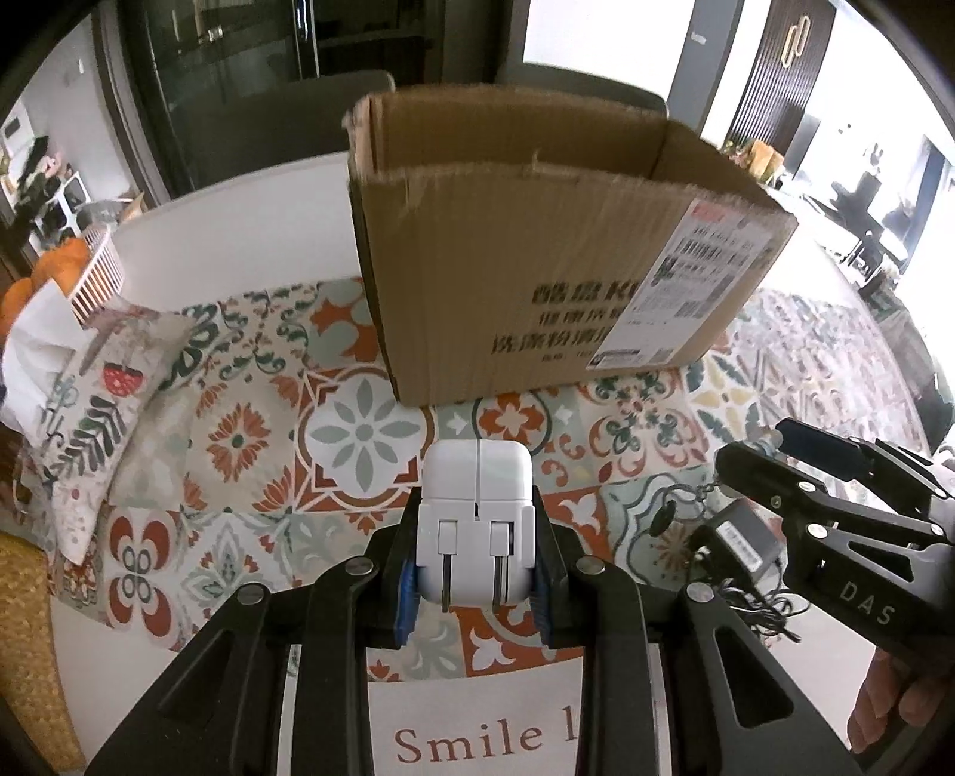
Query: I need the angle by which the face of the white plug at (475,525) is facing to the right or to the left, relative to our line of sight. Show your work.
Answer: Normal (right, down, forward): x=0.03, y=-0.40, z=-0.92
Result: Right by 1°.
